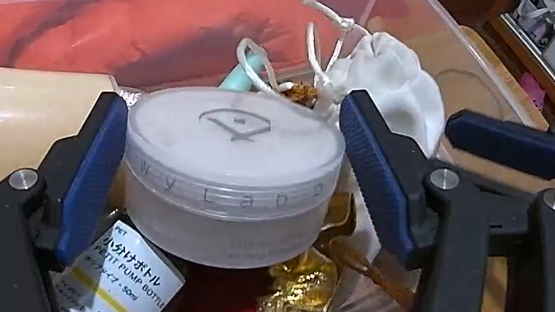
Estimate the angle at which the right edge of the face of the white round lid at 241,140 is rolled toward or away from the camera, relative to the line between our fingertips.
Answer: 5 deg away from the camera
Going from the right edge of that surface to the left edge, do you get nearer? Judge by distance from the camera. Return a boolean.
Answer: true
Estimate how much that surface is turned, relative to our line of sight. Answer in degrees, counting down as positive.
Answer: -51
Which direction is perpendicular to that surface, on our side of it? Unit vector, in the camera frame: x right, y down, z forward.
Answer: (0.15, -0.75, -0.64)
